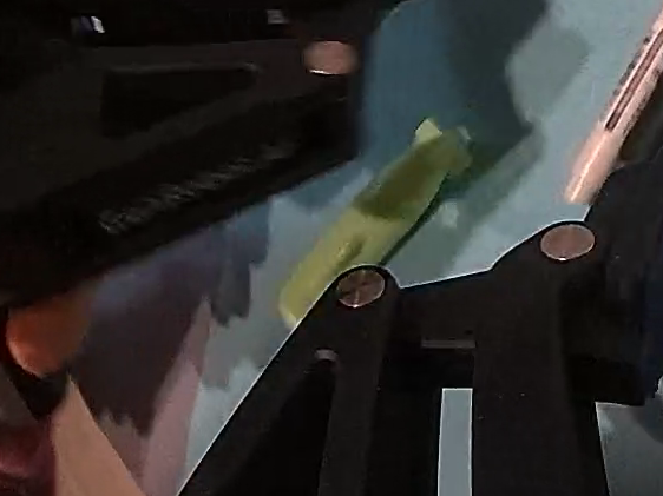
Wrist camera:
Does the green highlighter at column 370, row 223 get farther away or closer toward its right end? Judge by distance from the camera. closer
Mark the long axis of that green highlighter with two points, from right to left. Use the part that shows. column 467, row 133 and column 277, row 313
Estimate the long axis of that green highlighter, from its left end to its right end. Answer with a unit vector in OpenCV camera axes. (0.66, -0.60, -0.46)
